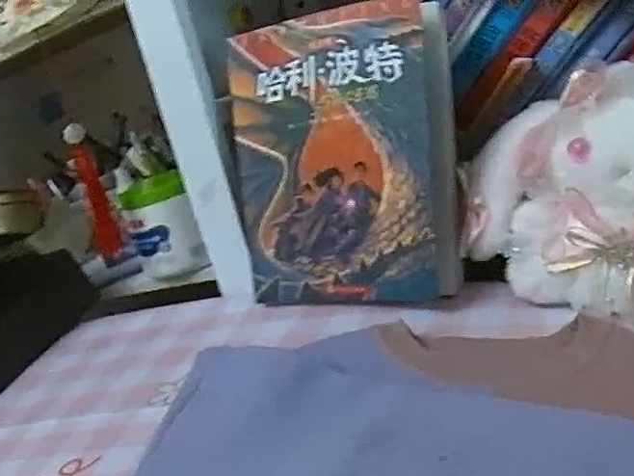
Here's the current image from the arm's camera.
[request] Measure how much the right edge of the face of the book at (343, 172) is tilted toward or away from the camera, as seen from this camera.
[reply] toward by 35 deg
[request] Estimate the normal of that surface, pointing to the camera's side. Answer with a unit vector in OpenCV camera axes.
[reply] [-0.59, 0.12, -0.80]
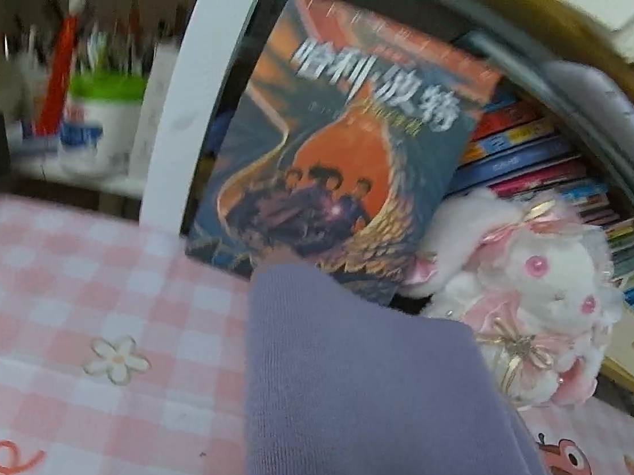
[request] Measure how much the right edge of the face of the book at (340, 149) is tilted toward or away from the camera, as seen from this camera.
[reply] toward by 4 deg
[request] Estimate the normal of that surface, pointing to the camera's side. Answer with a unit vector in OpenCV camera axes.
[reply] [-0.12, 0.13, -0.98]
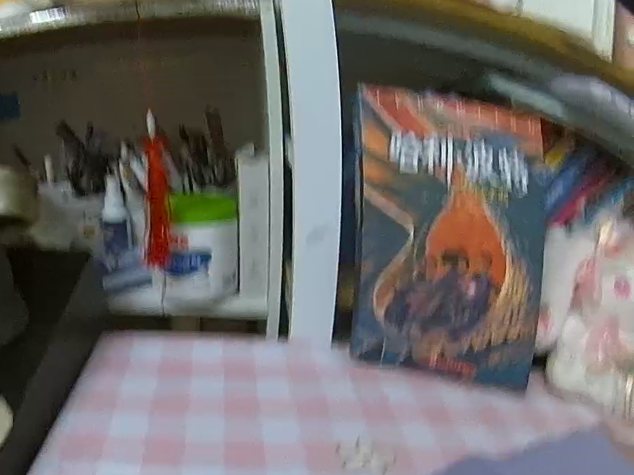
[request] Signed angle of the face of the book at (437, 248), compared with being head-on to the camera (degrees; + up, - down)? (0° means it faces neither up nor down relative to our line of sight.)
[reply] 0
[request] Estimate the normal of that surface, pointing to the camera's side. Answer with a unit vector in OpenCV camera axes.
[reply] [-0.07, 0.00, -1.00]
